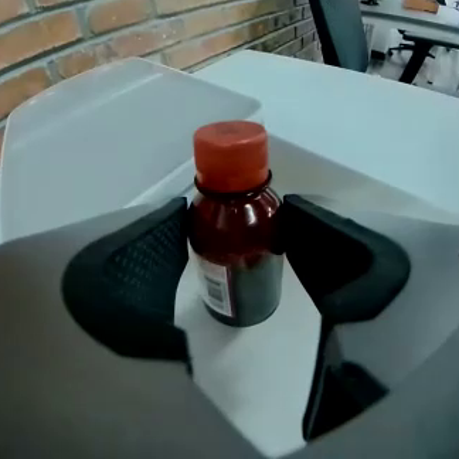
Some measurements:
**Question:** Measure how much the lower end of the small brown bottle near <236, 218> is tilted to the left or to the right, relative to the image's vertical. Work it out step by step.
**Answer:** Ends: lower <240, 326>; upper <232, 121>
Result: to the right by 2°

